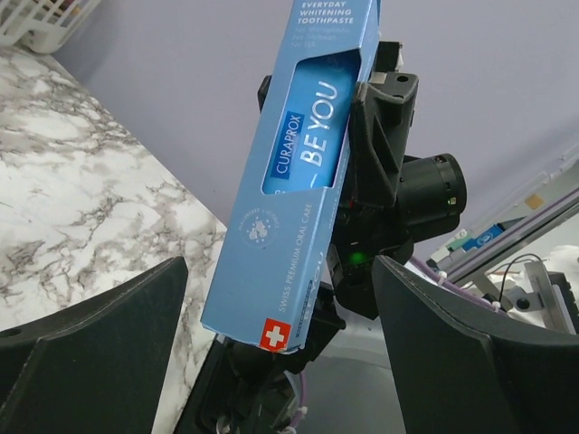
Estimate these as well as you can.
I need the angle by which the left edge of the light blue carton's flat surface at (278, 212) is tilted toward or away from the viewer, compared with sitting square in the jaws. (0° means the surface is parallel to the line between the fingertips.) away from the viewer by 16°
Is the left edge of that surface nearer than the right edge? nope
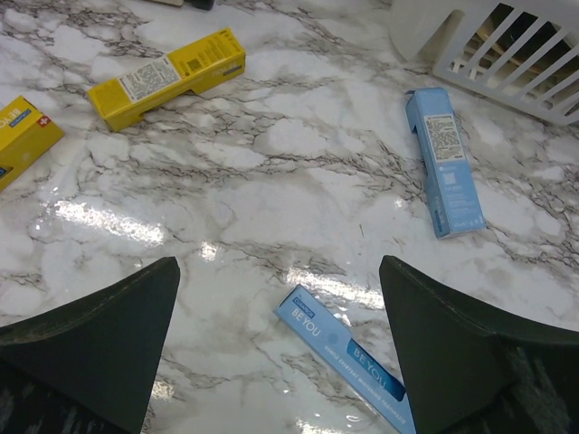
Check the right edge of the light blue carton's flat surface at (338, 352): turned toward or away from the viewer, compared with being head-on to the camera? away from the viewer
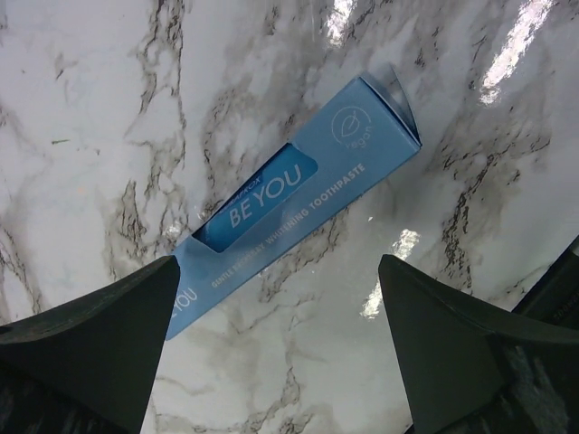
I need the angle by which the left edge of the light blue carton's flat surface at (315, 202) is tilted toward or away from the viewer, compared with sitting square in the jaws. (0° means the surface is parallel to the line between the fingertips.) away from the viewer by 16°
